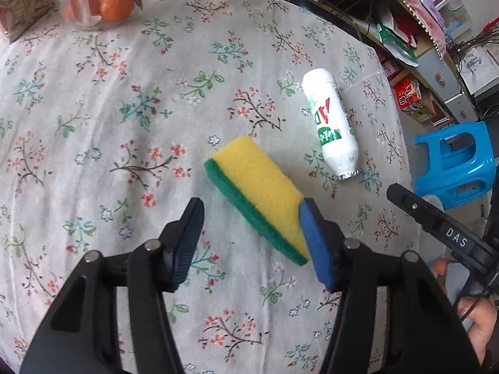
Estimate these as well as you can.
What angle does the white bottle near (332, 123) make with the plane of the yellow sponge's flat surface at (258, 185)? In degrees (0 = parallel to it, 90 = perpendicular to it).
4 degrees.
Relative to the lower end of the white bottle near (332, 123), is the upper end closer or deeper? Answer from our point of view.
Deeper.
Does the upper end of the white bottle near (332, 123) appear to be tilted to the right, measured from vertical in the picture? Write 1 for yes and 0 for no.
0
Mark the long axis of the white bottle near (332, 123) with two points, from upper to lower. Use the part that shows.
(312, 69) and (347, 178)
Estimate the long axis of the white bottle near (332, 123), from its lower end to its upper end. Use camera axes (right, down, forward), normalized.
(-0.19, -0.98, 0.09)
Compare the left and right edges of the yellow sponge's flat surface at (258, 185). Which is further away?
The right edge.
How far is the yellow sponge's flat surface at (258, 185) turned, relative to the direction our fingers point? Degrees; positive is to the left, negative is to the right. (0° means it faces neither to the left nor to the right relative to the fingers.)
-11
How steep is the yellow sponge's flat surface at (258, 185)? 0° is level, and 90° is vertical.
13 degrees.
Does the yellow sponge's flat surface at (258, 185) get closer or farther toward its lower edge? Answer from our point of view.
Closer.
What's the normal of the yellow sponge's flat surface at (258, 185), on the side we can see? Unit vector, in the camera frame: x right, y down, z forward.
(0.17, -0.18, -0.97)
